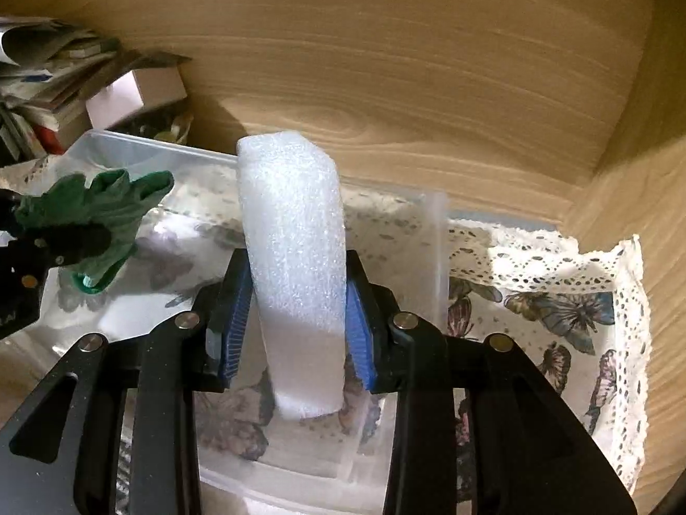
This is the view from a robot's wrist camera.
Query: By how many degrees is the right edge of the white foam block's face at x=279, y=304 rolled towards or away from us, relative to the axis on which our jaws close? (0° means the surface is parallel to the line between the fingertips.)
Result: 4 deg away from us
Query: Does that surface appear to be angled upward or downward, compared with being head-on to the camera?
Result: downward
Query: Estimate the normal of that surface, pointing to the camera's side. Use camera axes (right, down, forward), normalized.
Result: x=0.20, y=0.41, z=-0.89
